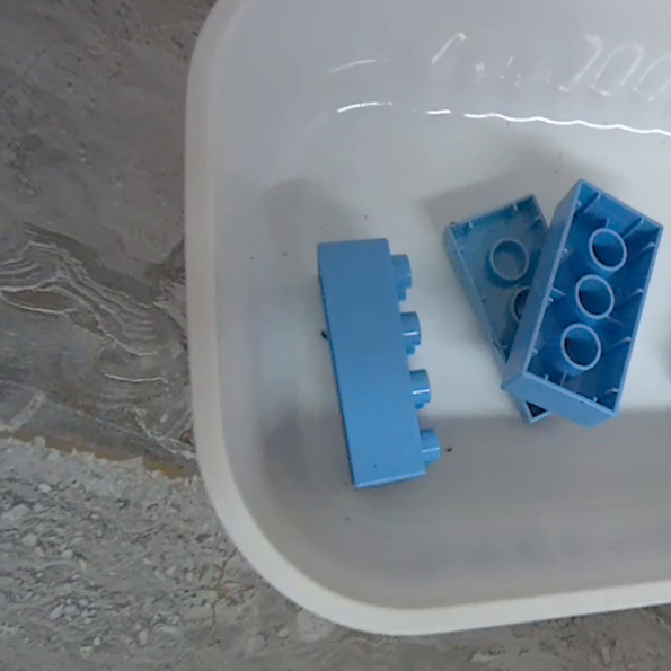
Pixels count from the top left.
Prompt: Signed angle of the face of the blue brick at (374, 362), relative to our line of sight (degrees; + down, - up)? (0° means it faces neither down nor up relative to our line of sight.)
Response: -8

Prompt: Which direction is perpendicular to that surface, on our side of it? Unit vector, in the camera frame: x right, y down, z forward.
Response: x=-0.03, y=-0.17, z=-0.98

